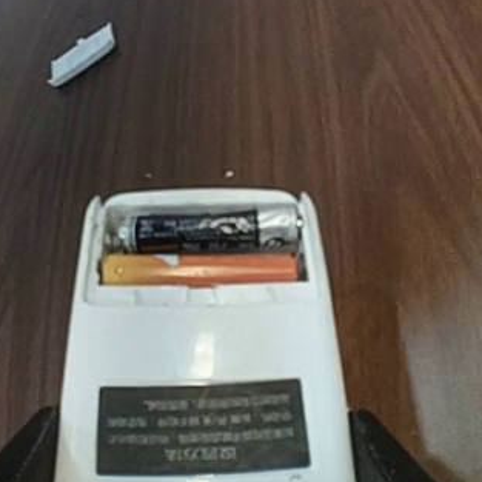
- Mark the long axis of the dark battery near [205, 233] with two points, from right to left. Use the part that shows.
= [301, 229] and [109, 235]
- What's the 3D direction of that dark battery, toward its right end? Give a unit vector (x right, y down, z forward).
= [1.00, -0.04, 0.01]
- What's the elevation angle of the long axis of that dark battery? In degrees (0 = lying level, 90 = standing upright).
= 24°
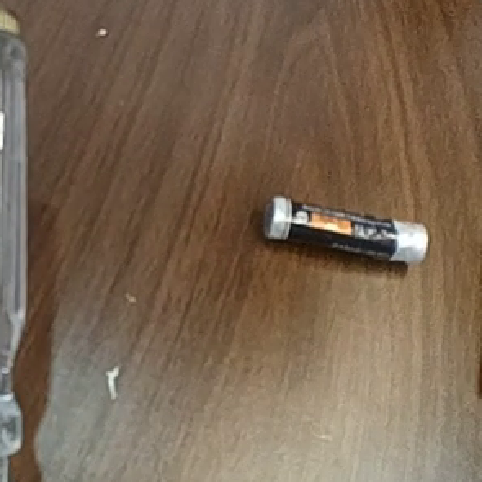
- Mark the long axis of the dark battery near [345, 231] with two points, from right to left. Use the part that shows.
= [426, 248] and [264, 216]
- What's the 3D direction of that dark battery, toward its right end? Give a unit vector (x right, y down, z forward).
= [0.96, 0.16, 0.23]
